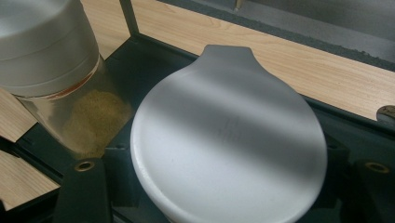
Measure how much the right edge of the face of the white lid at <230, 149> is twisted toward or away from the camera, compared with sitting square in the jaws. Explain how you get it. Normal (right, down, forward): (0.00, -0.49, -0.87)
Line between the fingertips: (1.00, 0.01, 0.01)
Result: toward the camera by 1°
